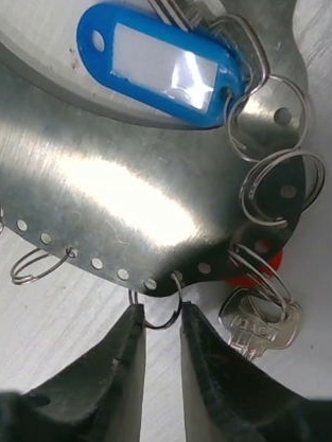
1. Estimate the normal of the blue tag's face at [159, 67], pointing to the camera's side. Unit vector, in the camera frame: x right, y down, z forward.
x=-0.40, y=0.43, z=-0.81
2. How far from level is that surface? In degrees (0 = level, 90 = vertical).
4°
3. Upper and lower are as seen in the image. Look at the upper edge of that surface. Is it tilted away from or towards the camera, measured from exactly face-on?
towards the camera
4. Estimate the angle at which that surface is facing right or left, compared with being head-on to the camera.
25° left
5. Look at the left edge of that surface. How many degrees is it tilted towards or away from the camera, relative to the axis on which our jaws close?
24° away from the camera
